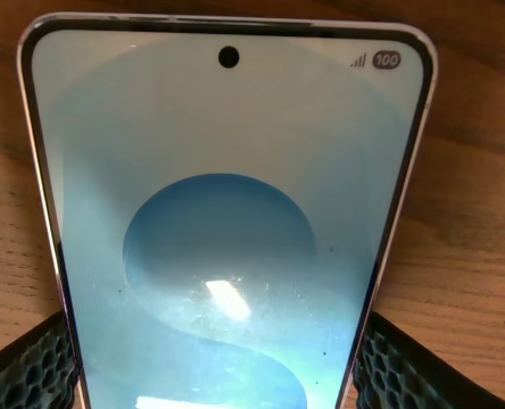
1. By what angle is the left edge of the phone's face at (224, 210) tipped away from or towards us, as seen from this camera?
3 degrees towards
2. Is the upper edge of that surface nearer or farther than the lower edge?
nearer
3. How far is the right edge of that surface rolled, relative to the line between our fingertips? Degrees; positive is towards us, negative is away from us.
-1
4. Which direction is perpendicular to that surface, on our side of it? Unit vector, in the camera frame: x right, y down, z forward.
[0.11, 0.42, -0.90]
